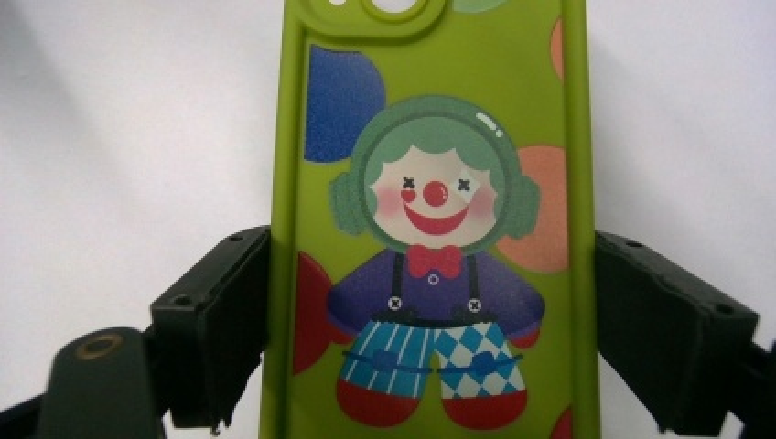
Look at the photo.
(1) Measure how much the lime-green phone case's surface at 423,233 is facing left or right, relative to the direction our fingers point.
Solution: 0°
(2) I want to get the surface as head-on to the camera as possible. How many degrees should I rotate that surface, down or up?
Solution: turn it 6° down
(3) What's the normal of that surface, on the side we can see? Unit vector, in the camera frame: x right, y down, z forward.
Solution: x=0.00, y=-0.13, z=-0.99
